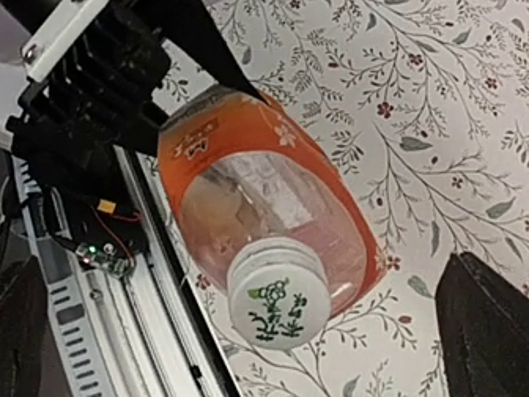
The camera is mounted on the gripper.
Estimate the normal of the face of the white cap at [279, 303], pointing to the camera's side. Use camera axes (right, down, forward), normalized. (0.04, 0.17, -0.98)
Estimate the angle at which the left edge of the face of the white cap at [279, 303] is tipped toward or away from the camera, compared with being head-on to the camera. 4° toward
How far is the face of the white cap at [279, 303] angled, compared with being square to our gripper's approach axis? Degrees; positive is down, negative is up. -35
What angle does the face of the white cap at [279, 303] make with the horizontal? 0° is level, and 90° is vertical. 33°
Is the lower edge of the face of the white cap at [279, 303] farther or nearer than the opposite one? Farther
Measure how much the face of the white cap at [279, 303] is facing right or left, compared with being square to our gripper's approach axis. 0°
